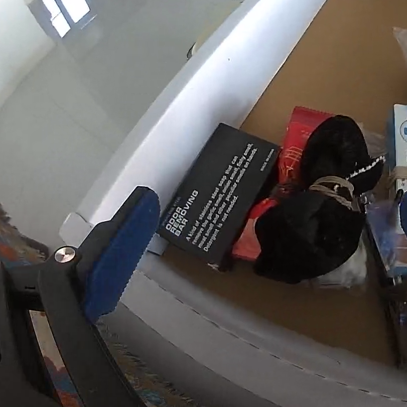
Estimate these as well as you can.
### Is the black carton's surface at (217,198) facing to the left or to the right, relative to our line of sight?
left

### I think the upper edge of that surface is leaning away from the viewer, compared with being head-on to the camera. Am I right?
yes

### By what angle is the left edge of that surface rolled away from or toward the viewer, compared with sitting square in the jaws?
8 degrees away

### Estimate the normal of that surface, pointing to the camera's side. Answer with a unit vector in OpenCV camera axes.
x=-0.33, y=-0.32, z=-0.89

